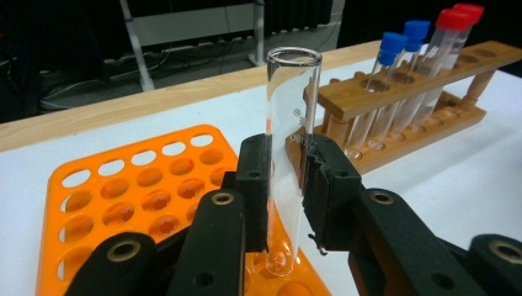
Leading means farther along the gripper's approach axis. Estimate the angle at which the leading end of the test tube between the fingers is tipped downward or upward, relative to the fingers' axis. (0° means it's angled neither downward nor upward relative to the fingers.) 75 deg down
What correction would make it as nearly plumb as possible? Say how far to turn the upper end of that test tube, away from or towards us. turn it 8 deg towards us
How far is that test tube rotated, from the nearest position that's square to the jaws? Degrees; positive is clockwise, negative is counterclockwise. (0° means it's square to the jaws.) 0
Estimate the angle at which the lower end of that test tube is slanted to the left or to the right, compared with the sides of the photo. 4 deg left
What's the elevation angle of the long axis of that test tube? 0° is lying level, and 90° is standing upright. 82 deg
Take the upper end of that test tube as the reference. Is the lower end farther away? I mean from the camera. yes
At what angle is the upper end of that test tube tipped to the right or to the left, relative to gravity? 2 deg left
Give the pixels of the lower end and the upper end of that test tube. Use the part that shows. (280, 275) and (294, 47)
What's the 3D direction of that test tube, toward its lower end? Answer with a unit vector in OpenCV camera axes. (0.01, 0.84, 0.54)
